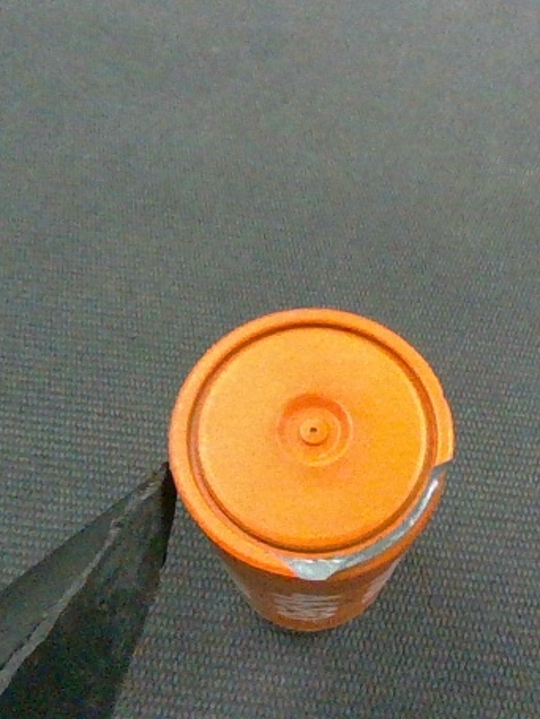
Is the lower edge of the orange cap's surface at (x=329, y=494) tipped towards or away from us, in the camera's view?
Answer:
Towards us.
